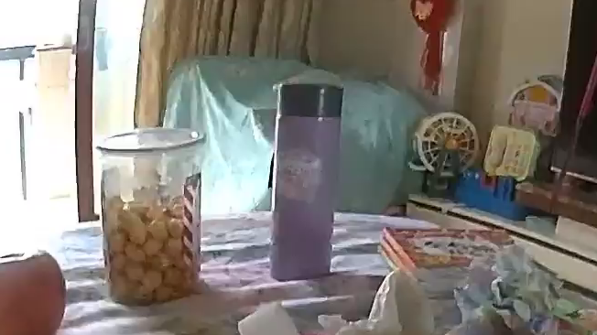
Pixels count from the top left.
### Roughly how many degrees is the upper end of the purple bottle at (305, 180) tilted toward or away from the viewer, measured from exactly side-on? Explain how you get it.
Ends: upper (309, 82); lower (302, 279)
Axis, lower to upper (right, down, forward): x=0.02, y=-1.00, z=0.05
Result: 2° away from the viewer

